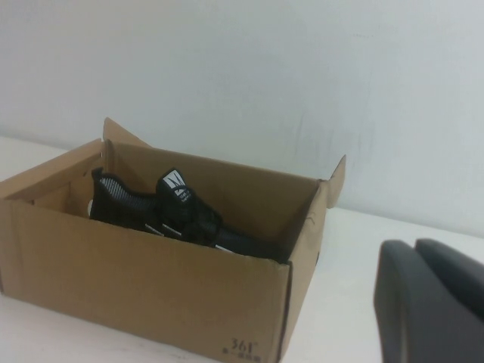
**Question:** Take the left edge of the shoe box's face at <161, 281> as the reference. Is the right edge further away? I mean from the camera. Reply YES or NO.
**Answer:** NO

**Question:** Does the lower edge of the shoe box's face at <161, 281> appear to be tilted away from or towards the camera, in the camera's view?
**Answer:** away

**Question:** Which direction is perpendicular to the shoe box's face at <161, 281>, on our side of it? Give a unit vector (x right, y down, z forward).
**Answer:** (-0.31, 0.37, -0.88)

